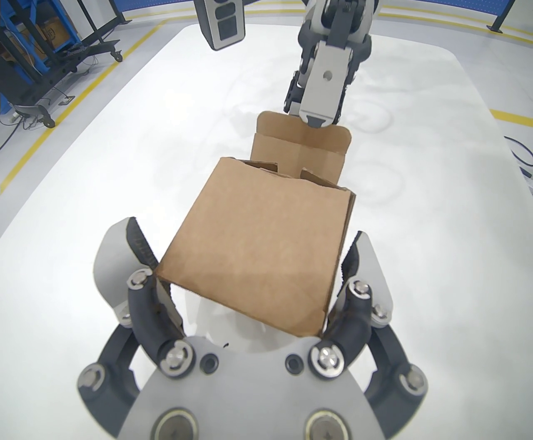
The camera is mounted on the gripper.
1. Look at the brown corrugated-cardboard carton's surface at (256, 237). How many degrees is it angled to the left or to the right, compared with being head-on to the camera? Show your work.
Normal (right, down, forward): x=0.04, y=-0.50, z=-0.87
Result: 0 degrees
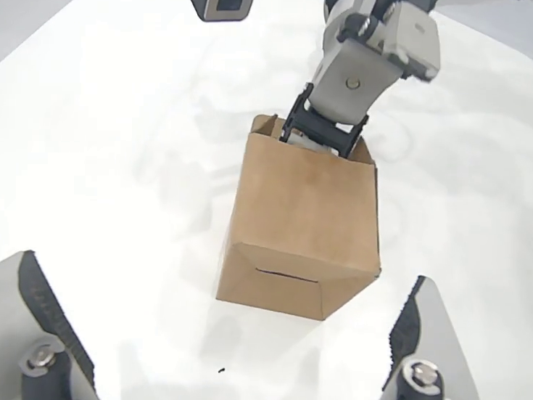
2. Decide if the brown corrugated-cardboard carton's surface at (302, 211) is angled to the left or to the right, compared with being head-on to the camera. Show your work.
Normal (right, down, forward): x=0.22, y=-0.60, z=-0.77
Result: To the right
